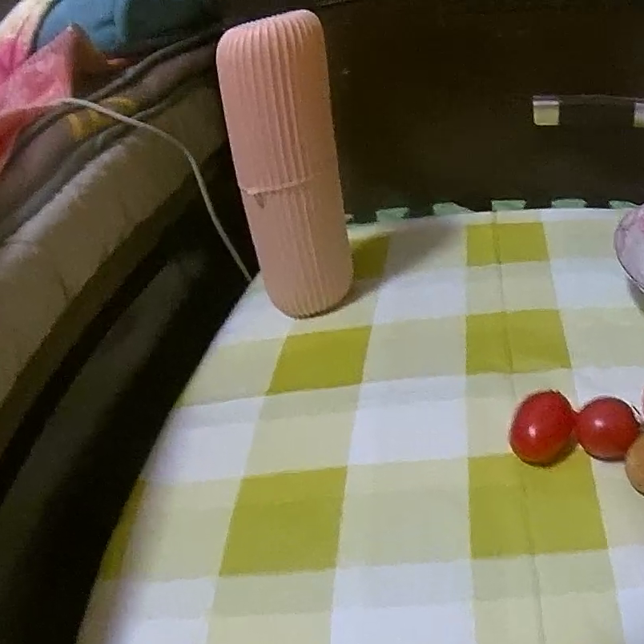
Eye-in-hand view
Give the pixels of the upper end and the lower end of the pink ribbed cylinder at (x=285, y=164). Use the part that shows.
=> (x=265, y=17) and (x=316, y=312)
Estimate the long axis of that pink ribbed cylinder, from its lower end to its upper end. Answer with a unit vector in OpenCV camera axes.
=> [-0.22, -0.81, -0.54]
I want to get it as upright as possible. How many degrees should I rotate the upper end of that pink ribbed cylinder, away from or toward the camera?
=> Turn it away from the camera by 1°.
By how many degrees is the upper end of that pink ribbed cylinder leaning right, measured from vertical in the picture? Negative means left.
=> -10
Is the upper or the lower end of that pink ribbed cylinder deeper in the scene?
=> Lower.
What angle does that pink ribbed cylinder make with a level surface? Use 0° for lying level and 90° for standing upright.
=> 89°.
